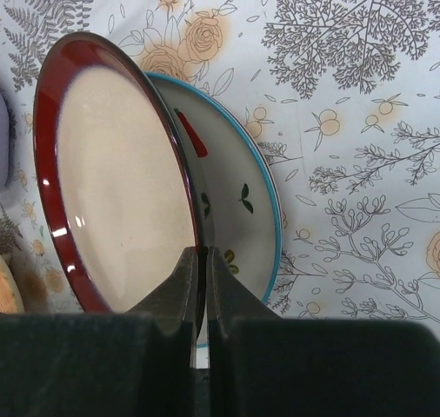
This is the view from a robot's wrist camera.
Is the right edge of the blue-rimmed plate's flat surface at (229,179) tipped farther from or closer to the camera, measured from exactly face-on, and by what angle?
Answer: 23° closer
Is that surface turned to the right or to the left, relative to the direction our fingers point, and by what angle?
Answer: 28° left
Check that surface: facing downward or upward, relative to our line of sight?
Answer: down
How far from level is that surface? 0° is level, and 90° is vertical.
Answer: 4°
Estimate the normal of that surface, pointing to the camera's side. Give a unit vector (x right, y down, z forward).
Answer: [-0.40, 0.34, -0.85]
